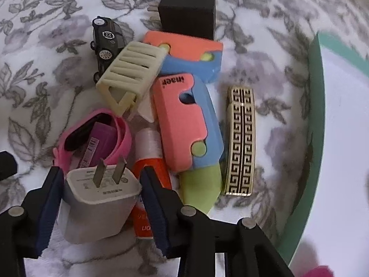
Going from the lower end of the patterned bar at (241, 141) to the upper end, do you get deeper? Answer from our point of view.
Yes.
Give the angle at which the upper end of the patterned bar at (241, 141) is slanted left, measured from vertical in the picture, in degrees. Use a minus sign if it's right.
-1
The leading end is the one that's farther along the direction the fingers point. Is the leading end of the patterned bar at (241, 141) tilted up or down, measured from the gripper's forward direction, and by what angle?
54 degrees up.
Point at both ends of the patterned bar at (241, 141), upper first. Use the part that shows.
(239, 86) and (236, 196)
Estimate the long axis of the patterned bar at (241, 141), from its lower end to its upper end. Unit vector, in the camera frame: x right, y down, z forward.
(0.10, -0.94, 0.31)
